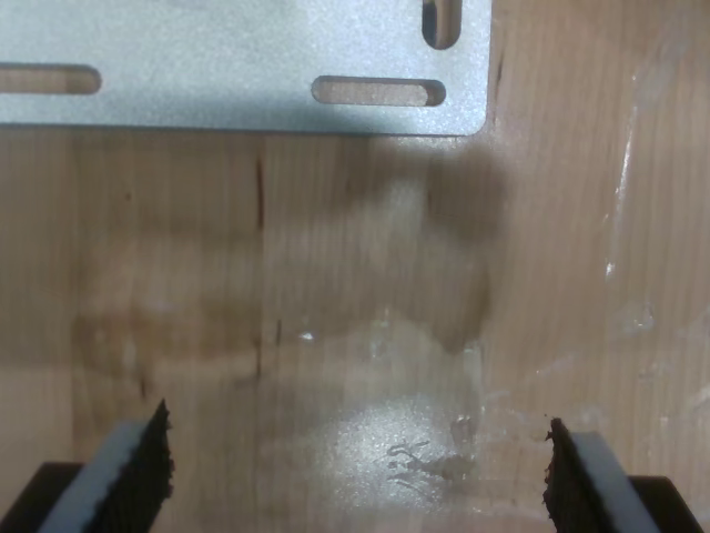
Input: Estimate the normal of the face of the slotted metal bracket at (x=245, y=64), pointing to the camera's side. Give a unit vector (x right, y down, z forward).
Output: [0.13, 0.20, -0.97]
